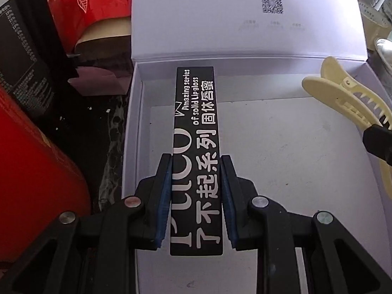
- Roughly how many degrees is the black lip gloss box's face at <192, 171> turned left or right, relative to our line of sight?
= 1° left
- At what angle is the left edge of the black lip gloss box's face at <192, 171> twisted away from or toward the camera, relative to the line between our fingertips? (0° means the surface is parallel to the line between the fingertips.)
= 2° away
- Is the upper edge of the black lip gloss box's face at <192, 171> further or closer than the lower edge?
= further
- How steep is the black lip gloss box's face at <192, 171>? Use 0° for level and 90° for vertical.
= 2°
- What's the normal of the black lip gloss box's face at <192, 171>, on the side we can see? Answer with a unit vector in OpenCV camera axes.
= [-0.01, -0.39, -0.92]
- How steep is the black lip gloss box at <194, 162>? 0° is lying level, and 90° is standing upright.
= 0°
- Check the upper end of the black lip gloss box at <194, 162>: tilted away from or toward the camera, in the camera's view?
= away
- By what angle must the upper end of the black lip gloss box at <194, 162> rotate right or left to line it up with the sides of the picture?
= turn it 2° right
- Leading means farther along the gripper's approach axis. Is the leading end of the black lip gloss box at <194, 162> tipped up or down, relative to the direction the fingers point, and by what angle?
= 40° up
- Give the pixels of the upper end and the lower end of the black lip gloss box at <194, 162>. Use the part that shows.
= <191, 67> and <198, 256>
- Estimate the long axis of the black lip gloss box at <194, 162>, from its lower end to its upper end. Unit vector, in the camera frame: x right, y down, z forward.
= [-0.04, -0.92, 0.39]
